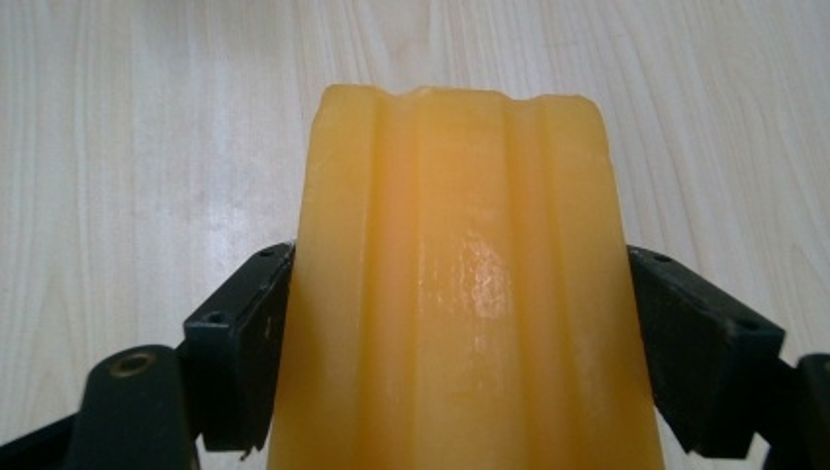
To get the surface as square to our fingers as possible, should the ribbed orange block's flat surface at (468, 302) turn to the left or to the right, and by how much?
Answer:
0 degrees.
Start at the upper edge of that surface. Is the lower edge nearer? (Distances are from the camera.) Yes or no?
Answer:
Yes.
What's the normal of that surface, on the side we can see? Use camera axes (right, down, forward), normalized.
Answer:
x=0.01, y=-0.31, z=-0.95
